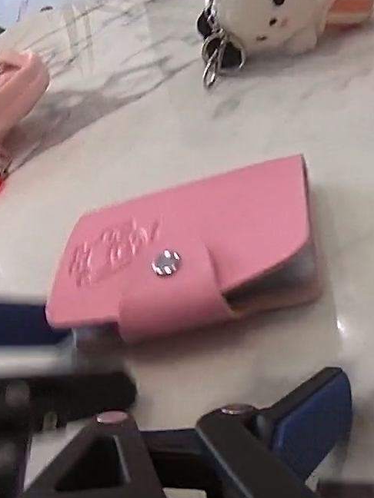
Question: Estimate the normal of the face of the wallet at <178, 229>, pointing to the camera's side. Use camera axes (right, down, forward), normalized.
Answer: (-0.35, -0.73, -0.60)

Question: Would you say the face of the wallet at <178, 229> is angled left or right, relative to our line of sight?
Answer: left

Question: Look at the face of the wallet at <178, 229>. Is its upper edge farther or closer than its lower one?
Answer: farther

